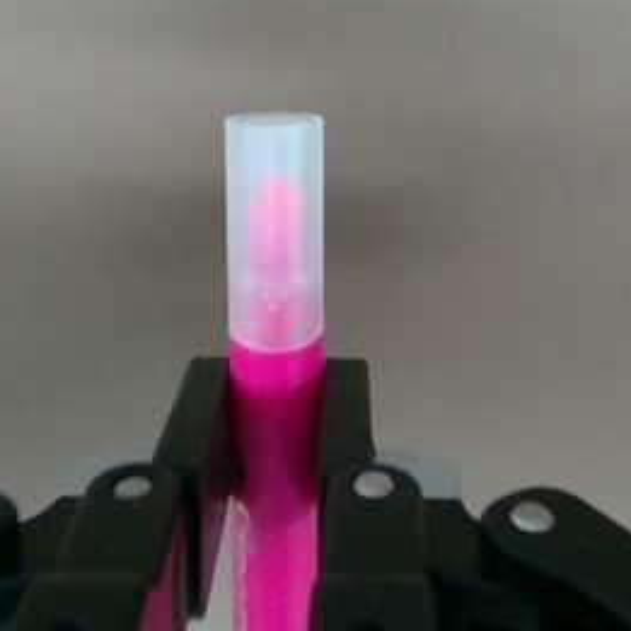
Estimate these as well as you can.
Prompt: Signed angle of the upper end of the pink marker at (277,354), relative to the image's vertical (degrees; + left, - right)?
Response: 0

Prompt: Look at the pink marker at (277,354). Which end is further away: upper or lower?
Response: The lower end

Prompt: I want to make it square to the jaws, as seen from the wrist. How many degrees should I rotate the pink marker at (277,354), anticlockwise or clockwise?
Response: Turn it 2° anticlockwise

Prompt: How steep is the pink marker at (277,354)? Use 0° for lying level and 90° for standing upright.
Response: 11°

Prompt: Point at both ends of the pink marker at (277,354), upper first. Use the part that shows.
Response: (278,114) and (276,630)

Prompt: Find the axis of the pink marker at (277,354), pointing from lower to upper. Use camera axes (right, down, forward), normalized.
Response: [0.00, -0.96, -0.29]

